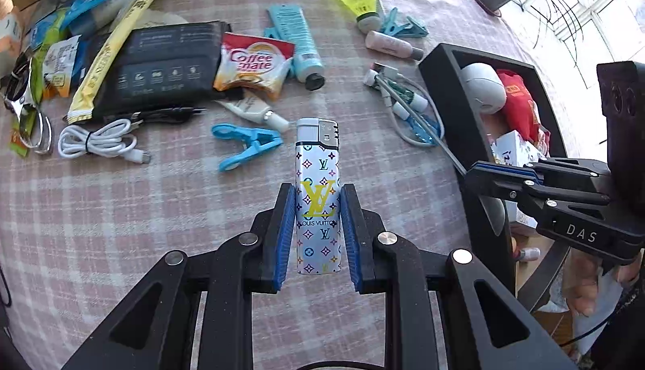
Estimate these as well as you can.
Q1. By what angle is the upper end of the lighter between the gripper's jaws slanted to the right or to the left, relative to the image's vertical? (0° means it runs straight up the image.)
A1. 0 degrees

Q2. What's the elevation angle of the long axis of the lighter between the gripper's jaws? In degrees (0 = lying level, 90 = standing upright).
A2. 4 degrees

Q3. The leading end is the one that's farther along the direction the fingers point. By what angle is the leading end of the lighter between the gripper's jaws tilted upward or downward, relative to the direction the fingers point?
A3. up by 57 degrees

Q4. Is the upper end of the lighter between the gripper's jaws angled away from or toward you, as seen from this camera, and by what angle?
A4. away by 1 degree

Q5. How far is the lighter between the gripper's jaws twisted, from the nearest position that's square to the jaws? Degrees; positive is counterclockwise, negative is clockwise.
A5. 0

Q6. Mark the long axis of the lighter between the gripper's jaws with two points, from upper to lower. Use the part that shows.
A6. 317,118 and 318,275

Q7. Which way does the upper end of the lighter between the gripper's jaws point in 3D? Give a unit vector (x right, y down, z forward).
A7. (-0.01, -1.00, 0.07)

